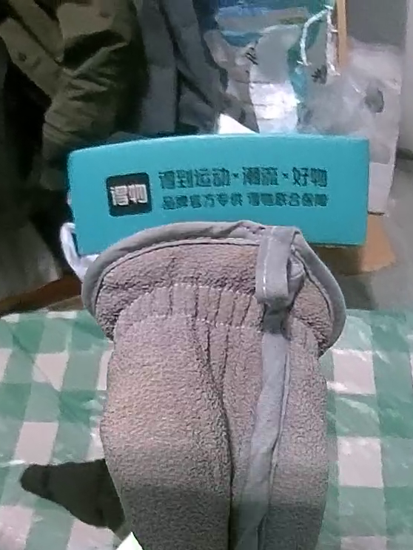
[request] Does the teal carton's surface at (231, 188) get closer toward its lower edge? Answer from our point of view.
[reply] No
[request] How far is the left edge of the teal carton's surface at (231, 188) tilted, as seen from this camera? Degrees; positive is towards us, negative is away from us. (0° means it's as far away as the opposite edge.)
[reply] -2
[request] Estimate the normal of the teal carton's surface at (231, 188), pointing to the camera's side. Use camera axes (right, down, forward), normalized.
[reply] [-0.08, 0.33, -0.94]
